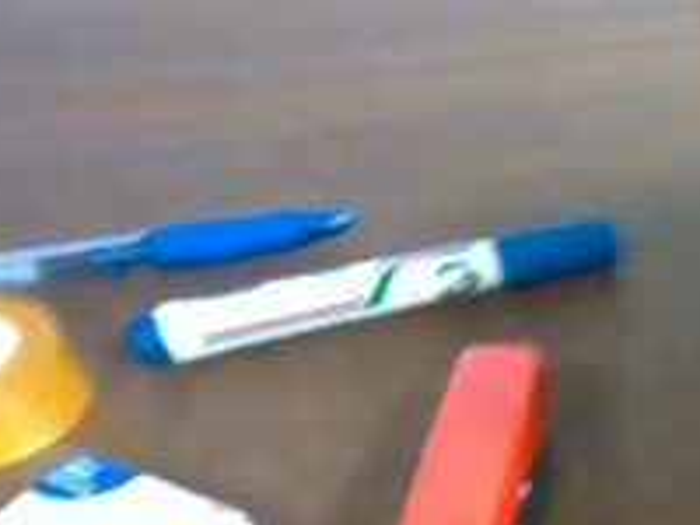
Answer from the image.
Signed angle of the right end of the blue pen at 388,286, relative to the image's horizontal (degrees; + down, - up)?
-12
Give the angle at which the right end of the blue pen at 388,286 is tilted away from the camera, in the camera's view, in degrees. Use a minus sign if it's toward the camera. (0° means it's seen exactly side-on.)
5
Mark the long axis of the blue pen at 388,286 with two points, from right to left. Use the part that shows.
617,236 and 127,343
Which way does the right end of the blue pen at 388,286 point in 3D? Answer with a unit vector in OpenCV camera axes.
[0.96, -0.28, 0.07]
